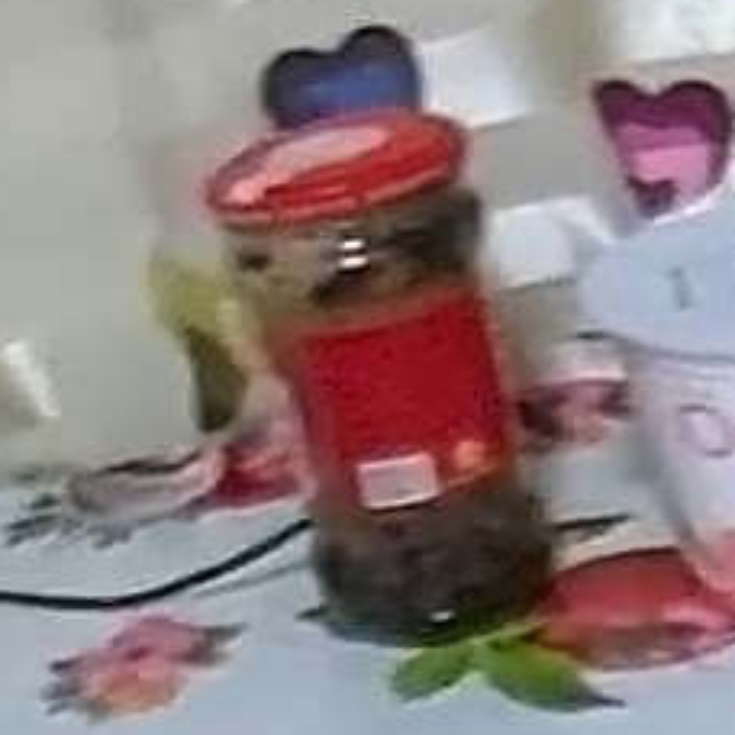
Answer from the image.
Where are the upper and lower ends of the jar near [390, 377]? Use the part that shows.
[320, 120] and [457, 636]
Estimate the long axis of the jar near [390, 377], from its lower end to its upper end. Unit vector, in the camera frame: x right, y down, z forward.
[-0.23, -0.90, -0.37]
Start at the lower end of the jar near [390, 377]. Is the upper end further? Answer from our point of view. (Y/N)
N
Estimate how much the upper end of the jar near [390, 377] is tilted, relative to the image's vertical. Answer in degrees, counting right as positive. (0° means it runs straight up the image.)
-15
